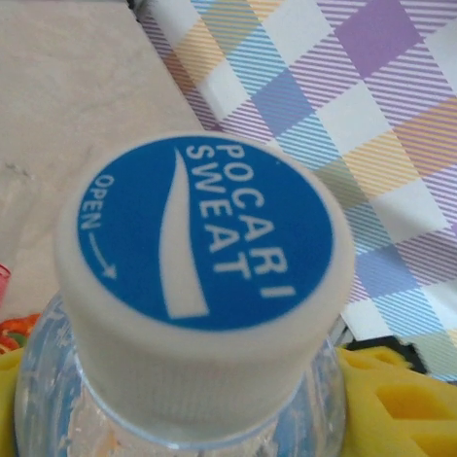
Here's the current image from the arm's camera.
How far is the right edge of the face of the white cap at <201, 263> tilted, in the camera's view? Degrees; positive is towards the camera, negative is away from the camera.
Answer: -5
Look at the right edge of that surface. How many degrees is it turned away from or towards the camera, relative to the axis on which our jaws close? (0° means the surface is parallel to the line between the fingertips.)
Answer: away by 2°
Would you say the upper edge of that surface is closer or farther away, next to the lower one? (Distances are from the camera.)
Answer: farther away
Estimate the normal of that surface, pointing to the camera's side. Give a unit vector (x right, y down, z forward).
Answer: x=0.12, y=-0.68, z=-0.73
